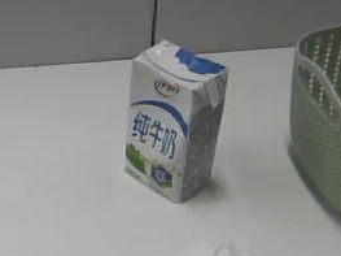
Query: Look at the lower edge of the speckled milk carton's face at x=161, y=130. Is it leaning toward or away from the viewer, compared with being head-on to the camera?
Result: Away from the viewer
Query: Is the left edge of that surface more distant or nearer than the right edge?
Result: More distant
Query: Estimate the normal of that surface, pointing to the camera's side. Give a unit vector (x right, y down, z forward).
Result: [-0.67, 0.45, -0.59]
